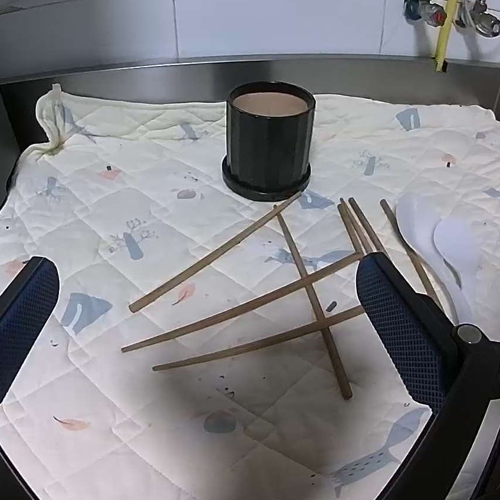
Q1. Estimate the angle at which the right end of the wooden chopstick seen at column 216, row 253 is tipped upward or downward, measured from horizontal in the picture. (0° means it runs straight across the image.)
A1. Upward by 35°.

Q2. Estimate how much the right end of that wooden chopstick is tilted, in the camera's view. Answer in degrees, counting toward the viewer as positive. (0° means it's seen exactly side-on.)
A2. -27

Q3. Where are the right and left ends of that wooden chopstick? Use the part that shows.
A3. column 299, row 192 and column 130, row 310

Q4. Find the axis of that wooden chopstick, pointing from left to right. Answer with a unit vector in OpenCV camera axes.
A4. (0.69, -0.53, 0.49)

